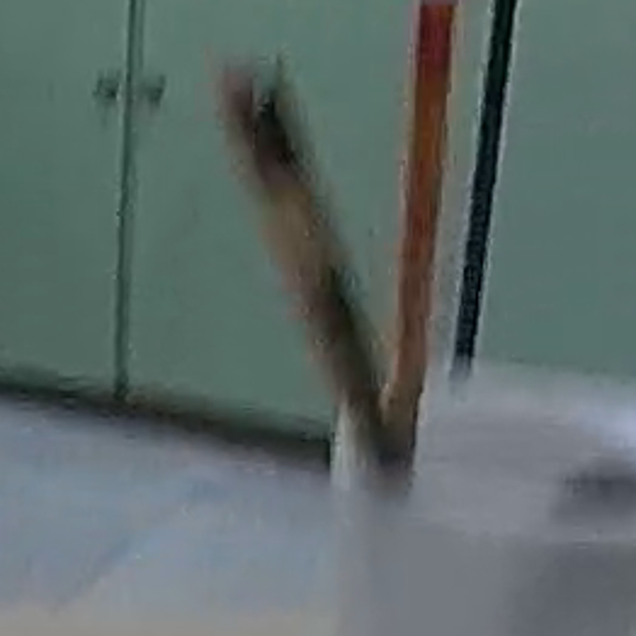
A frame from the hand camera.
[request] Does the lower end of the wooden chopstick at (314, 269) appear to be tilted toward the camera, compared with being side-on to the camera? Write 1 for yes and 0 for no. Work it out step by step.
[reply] Ends: lower (390, 476); upper (236, 63)
Axis, upper to lower (right, down, forward): x=0.27, y=0.73, z=0.62
Result: 0
